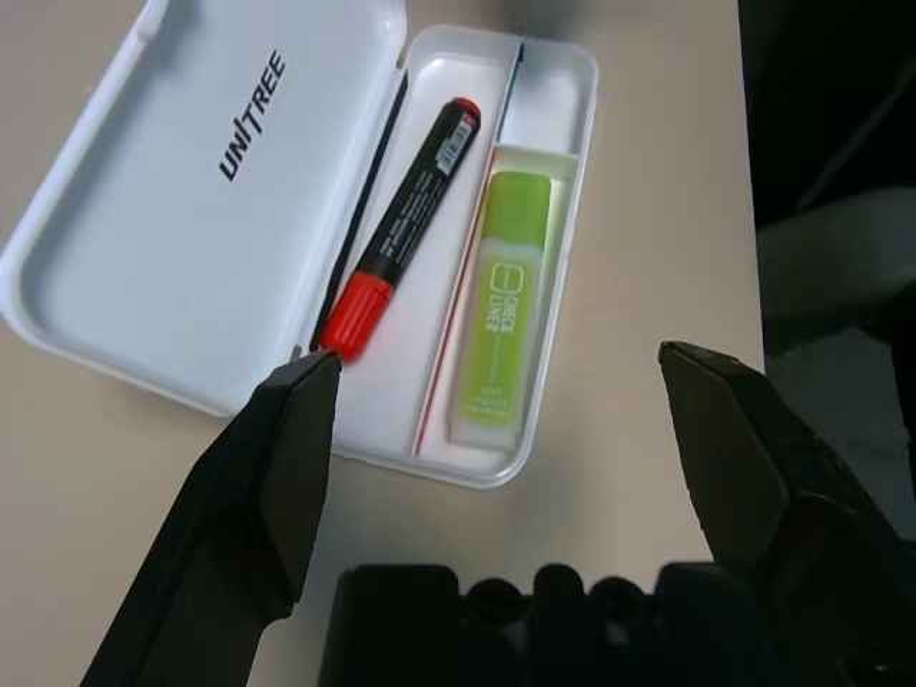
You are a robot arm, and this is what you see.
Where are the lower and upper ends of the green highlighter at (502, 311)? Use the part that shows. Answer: (486, 447) and (517, 172)
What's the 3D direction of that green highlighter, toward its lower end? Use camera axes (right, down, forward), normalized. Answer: (-0.13, 0.93, -0.36)
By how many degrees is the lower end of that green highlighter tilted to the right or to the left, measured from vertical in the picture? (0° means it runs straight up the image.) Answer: 7° to the left.
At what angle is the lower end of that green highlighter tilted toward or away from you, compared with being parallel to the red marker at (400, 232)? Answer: 0°.
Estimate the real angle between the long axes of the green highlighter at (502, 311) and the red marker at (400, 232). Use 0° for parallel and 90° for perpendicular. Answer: 15°.
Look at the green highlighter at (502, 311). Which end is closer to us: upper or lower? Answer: The lower end.
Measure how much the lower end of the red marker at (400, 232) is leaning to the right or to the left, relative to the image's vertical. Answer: 28° to the left.
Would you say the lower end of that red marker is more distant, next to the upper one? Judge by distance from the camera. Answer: No.
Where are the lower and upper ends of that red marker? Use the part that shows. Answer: (335, 356) and (470, 100)
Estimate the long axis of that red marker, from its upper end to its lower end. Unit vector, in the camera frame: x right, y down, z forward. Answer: (-0.38, 0.86, -0.33)
